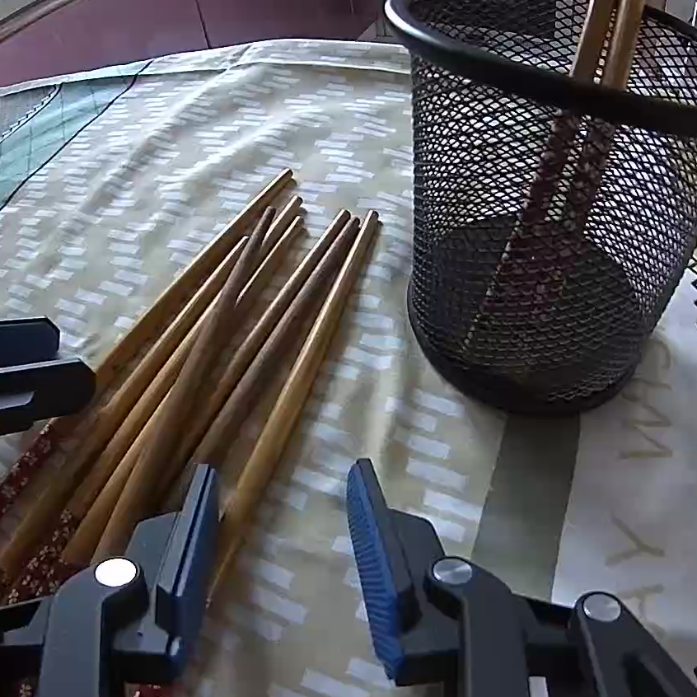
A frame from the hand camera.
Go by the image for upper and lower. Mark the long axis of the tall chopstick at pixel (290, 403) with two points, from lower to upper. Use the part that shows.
(202, 591) and (376, 212)
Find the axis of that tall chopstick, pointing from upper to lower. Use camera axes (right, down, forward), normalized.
[-0.32, 0.78, -0.53]
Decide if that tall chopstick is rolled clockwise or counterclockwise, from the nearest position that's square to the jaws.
clockwise
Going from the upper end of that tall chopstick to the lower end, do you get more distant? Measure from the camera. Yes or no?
no
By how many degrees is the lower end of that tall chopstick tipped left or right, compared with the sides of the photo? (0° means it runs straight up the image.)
left by 25 deg
